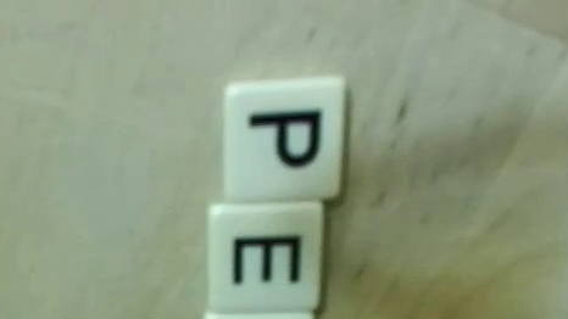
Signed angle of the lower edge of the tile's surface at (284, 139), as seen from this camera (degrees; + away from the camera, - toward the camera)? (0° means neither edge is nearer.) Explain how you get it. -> Normal (right, down, forward): x=0.07, y=0.08, z=-0.99
Result: 3
